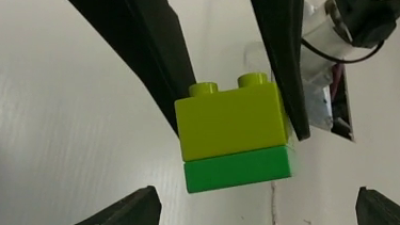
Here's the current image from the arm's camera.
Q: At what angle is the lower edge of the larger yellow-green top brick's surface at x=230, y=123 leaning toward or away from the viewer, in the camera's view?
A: toward by 8 degrees
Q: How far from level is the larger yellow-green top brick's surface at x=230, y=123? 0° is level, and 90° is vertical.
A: 49 degrees
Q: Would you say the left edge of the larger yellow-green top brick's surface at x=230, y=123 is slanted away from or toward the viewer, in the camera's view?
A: away
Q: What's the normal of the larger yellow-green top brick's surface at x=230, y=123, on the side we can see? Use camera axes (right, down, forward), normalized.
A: [-0.28, -0.15, -0.95]
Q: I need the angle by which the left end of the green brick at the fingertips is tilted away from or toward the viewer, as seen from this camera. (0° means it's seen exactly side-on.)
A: away by 11 degrees
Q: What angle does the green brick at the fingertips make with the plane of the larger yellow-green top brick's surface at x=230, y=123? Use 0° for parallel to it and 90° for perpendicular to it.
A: 0 degrees
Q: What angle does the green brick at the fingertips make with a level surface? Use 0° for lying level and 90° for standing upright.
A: 46 degrees
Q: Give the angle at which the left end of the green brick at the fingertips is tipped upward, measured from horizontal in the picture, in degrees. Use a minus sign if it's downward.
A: -10
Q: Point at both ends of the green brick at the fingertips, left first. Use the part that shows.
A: x=186, y=179 and x=294, y=160
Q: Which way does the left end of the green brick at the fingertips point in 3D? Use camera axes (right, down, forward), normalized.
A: [-0.95, 0.20, 0.25]
